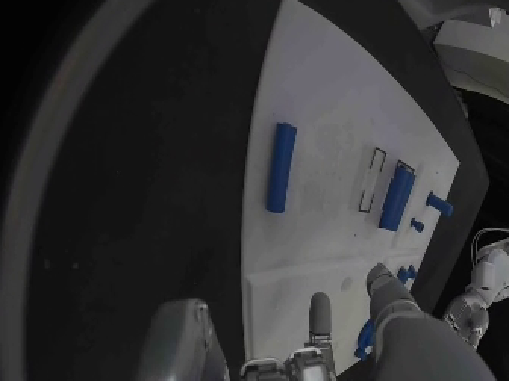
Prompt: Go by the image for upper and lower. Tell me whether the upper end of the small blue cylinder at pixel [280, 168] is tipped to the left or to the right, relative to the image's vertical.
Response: to the right

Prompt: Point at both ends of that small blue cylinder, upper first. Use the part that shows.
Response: [287, 124] and [274, 212]

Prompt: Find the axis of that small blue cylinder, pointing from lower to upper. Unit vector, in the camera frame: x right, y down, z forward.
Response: (0.09, -0.98, -0.19)

